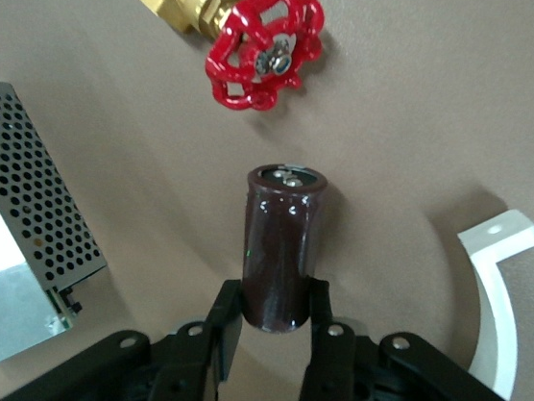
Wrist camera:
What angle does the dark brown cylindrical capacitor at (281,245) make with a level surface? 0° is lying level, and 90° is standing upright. 1°
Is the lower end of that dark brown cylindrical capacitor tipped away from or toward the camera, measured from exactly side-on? away from the camera
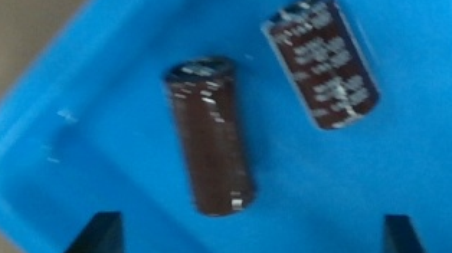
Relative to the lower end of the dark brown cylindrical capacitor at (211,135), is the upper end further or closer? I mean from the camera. closer
